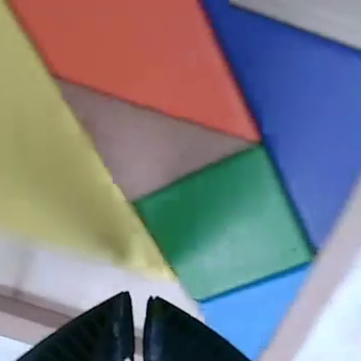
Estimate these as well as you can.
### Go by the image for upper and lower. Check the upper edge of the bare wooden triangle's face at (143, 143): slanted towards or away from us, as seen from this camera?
Towards.

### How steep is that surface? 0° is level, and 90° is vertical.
1°.

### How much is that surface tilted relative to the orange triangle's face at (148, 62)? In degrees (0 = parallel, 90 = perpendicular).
2°.

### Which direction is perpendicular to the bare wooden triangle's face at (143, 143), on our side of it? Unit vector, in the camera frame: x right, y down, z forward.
[-0.05, 0.37, -0.93]

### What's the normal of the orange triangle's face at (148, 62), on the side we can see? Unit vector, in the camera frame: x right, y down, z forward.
[-0.07, 0.40, -0.91]

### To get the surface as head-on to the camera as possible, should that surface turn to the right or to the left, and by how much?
Turn it right by 7°.

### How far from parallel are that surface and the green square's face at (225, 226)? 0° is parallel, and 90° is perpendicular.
2°.

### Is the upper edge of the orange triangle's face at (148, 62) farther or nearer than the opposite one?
Nearer.

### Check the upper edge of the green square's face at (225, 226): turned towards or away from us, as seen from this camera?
Towards.

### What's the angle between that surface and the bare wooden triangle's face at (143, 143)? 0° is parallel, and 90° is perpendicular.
0°.

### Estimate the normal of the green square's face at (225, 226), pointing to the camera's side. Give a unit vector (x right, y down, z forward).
[-0.06, 0.37, -0.93]

